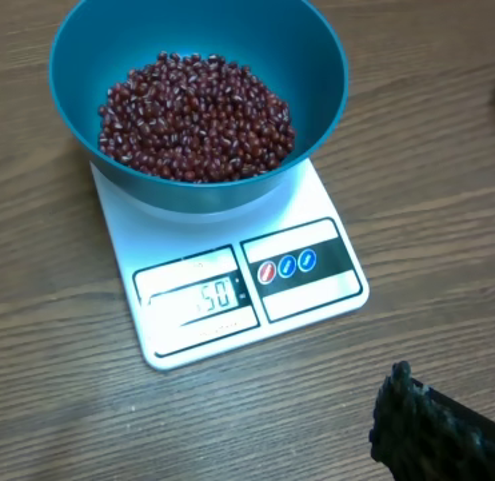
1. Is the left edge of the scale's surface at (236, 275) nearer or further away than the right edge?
Nearer
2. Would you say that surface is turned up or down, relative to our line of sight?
Up
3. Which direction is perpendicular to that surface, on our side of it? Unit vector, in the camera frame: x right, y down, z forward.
[0.21, -0.32, -0.92]
